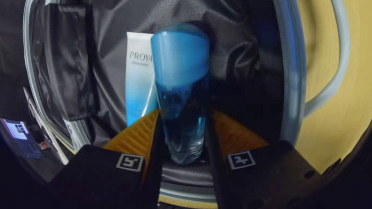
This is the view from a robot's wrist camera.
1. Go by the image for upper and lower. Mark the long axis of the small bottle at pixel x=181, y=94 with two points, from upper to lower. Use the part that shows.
x=178, y=24 and x=186, y=164
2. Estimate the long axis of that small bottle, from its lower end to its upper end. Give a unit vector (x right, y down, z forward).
(-0.04, -0.87, -0.50)
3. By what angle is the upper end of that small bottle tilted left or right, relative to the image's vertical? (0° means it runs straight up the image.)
left by 4°
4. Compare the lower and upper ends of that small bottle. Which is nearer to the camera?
the upper end
